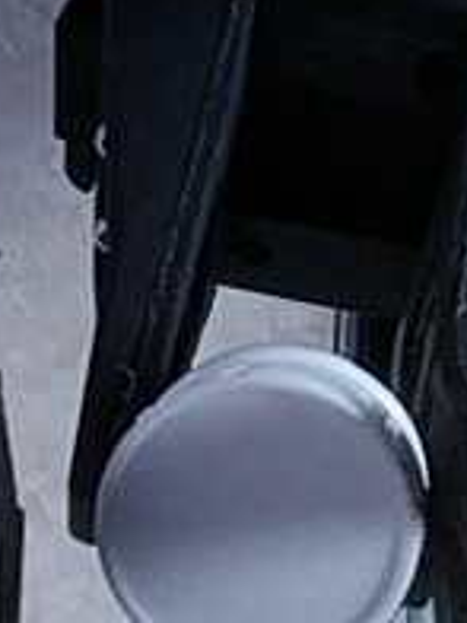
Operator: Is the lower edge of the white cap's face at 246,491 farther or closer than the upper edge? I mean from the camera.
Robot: farther
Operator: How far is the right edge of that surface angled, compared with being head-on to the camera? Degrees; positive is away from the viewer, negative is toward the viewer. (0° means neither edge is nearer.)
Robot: -2
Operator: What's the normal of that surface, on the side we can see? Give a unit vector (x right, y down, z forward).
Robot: [-0.05, 0.10, -0.99]
